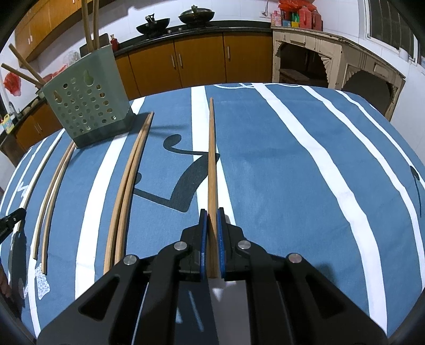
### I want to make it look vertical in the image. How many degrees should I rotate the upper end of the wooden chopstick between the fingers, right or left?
0°

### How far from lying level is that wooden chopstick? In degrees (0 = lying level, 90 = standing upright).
0°

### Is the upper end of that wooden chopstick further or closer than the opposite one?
further

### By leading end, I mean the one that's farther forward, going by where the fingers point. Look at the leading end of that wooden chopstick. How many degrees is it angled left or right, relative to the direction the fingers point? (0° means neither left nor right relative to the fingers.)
0°

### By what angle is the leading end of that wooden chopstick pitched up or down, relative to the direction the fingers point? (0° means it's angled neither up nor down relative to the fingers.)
35° up

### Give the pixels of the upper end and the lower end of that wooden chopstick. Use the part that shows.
(211,97) and (212,277)

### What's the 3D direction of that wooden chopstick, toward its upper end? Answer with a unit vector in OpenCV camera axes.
x=0.00, y=-0.76, z=0.65

